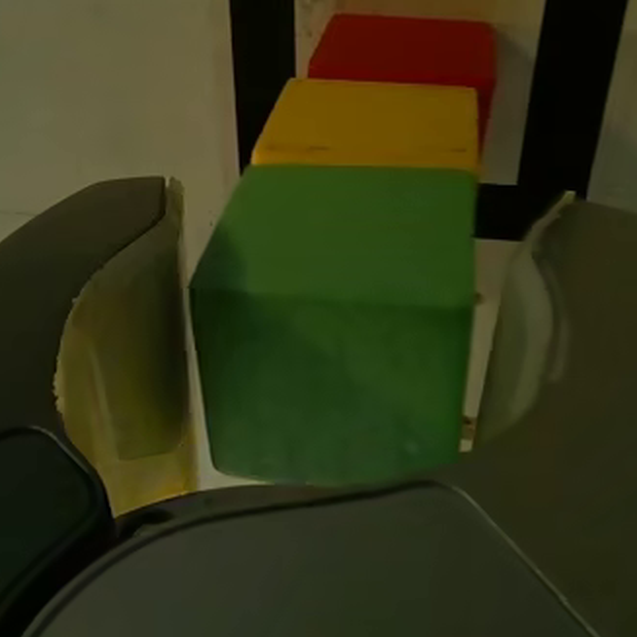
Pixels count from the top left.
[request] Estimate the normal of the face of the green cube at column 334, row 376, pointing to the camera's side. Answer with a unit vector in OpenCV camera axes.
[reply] (-0.10, 0.50, -0.86)
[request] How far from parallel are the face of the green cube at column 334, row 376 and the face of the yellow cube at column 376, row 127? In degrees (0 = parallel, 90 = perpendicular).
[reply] 81°.
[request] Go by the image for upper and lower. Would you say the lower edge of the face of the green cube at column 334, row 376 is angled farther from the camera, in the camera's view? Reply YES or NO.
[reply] YES
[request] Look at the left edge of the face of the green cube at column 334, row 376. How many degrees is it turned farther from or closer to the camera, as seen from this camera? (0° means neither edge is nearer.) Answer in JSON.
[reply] {"direction": "farther", "degrees": 6}
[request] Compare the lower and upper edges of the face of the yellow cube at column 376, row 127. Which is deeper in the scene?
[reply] The upper edge.
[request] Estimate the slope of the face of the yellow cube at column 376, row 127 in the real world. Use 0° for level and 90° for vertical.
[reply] 89°.
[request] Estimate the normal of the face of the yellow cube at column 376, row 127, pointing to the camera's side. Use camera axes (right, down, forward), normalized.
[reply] (0.04, -0.77, -0.63)
